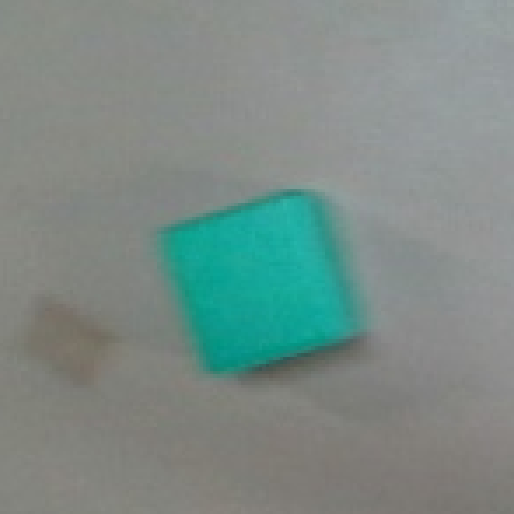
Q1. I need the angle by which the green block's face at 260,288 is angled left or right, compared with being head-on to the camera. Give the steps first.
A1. Normal (right, down, forward): x=-0.22, y=0.05, z=-0.97
Result: 13 degrees left

